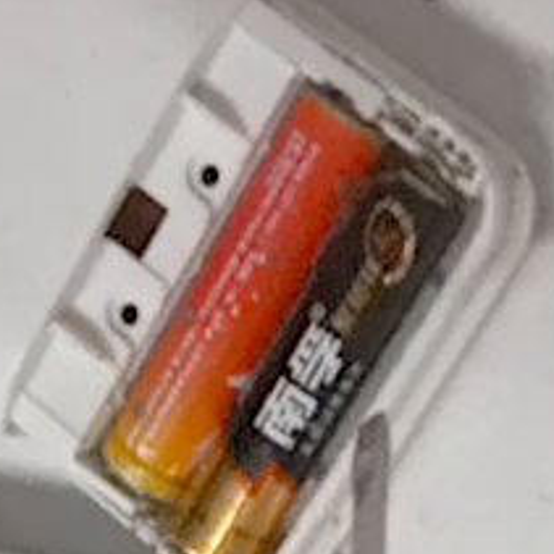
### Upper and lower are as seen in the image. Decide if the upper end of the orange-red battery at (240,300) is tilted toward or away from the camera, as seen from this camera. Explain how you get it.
Ends: upper (344,104); lower (137,495)
Axis, lower to upper (right, down, forward): x=0.49, y=-0.86, z=-0.14
Result: toward

